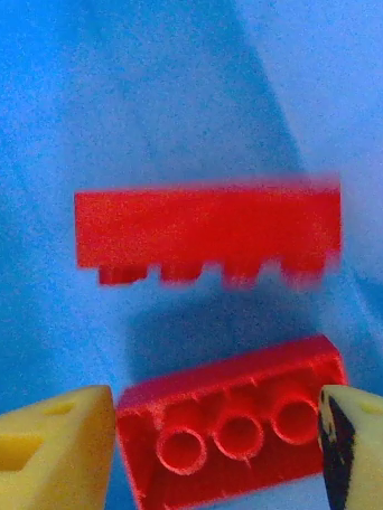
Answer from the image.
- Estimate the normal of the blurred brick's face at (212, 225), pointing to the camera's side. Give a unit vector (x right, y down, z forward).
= x=-0.05, y=0.09, z=-0.99
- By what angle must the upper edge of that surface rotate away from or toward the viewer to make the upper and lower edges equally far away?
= Turn it away from the viewer by 2 degrees
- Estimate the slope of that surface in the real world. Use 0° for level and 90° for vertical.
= 1 degree
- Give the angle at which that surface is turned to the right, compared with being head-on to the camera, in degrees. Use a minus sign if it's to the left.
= 0
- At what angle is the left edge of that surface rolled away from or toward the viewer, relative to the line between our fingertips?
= 0 degrees
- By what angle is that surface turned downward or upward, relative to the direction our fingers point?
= Up by 22 degrees
